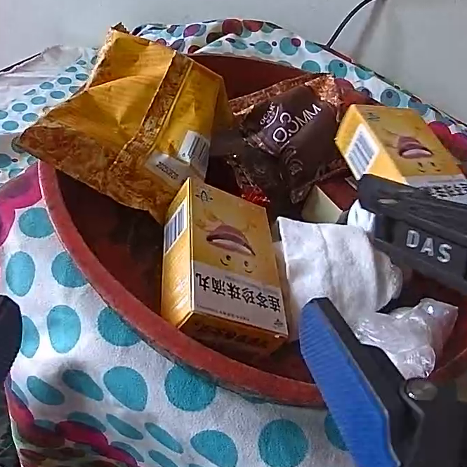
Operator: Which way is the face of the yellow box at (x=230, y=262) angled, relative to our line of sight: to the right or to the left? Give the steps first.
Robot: Normal (right, down, forward): (0.53, -0.62, -0.58)
Result: right
